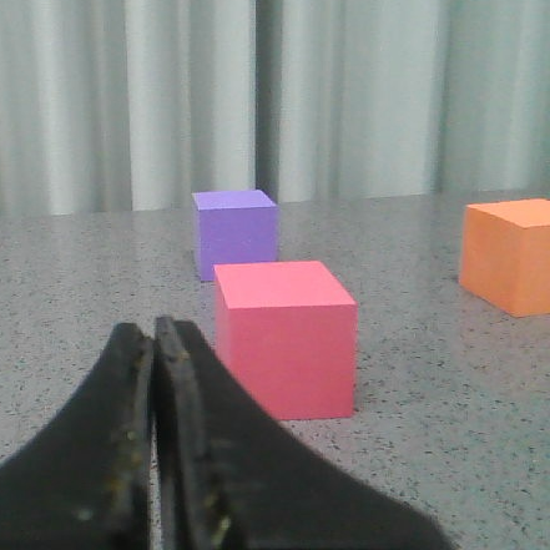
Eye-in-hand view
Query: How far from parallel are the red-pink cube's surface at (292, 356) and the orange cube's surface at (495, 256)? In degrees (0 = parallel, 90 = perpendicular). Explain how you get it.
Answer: Normal (right, down, forward): x=0.17, y=0.37, z=-0.92
Other normal: x=-0.94, y=0.12, z=-0.31
Result: 80 deg
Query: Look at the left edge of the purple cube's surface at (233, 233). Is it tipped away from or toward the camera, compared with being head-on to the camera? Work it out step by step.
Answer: Normal (right, down, forward): x=0.23, y=0.36, z=-0.90
Result: toward the camera
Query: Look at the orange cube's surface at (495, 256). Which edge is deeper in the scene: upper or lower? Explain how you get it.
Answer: Normal (right, down, forward): x=-0.94, y=0.12, z=-0.31
Result: the lower edge
